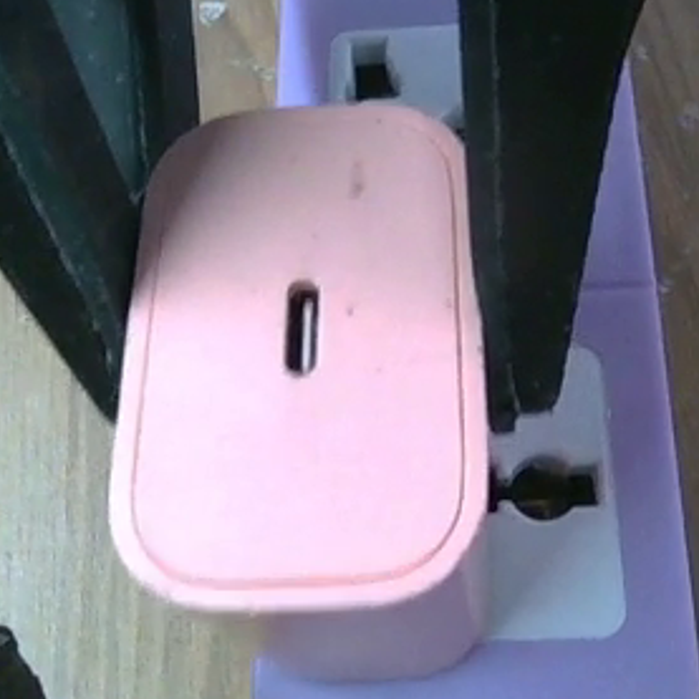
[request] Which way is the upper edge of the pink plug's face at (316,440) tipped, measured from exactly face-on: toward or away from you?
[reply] Away from me.
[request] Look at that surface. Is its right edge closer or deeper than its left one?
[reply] Closer.
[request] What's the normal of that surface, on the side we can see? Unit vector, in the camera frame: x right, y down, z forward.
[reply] (-0.15, -0.40, -0.91)
